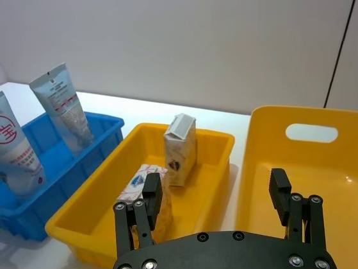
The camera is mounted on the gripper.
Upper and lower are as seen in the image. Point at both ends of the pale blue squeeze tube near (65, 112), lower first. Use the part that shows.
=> (85, 152) and (44, 68)
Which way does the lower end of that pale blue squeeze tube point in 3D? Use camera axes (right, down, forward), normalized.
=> (0.19, 0.86, 0.48)
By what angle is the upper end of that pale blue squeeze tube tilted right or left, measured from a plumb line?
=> 3° left
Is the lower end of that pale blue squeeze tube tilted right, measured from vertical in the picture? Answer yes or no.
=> yes
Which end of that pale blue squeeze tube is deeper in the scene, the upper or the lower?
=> the lower end
